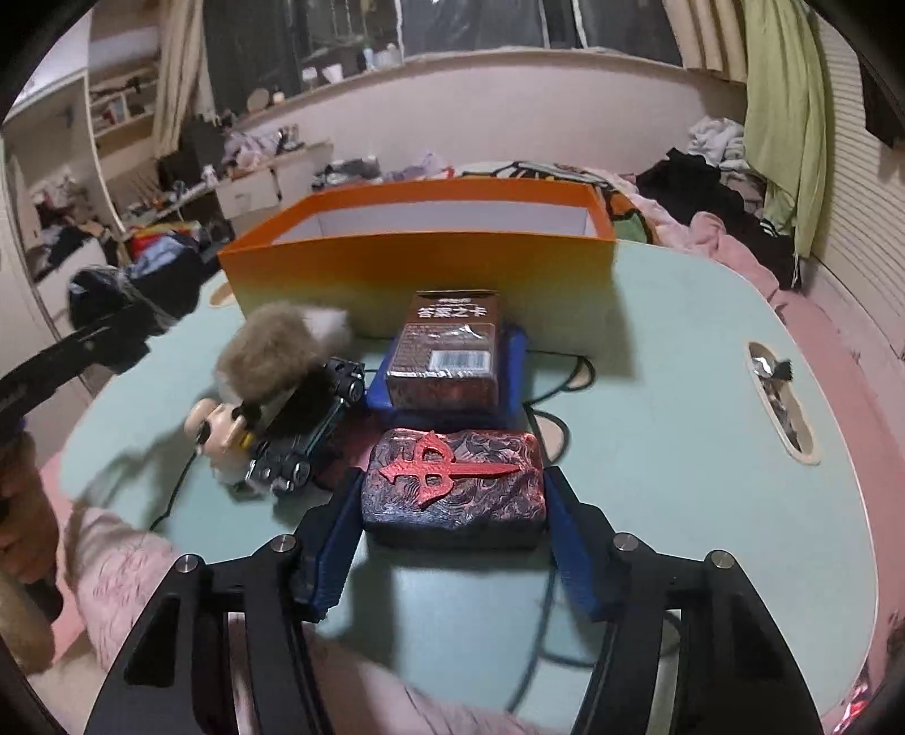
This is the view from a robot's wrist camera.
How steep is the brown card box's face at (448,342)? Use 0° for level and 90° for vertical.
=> 1 deg
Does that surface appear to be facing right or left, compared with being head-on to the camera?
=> left
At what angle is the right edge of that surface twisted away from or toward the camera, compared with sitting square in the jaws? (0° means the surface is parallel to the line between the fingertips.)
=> toward by 6 deg
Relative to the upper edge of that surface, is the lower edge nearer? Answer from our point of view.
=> yes
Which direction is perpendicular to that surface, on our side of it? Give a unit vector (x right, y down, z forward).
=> x=-0.10, y=-0.72, z=-0.68
